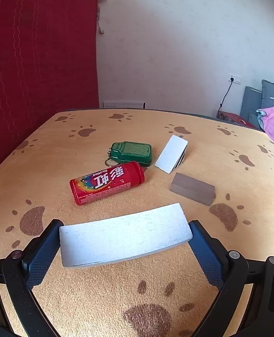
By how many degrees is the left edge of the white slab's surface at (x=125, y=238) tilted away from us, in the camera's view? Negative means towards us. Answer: -1
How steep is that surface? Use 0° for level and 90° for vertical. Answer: 13°.
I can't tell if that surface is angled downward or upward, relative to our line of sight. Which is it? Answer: Up.
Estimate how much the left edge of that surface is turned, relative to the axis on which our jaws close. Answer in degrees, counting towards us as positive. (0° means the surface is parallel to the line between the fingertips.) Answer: 0
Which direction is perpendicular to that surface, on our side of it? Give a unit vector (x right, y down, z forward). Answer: x=0.08, y=-0.63, z=-0.77
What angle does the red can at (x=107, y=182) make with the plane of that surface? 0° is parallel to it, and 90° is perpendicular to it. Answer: 5°.
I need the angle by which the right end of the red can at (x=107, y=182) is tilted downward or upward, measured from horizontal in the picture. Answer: Up by 20°.
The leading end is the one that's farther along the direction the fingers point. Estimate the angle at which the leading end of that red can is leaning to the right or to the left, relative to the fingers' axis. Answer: Right by 65°.
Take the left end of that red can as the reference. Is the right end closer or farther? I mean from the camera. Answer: Farther.
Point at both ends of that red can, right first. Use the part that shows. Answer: (x=142, y=170) and (x=73, y=195)
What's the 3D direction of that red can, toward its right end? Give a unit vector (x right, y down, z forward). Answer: x=0.85, y=-0.30, z=0.43
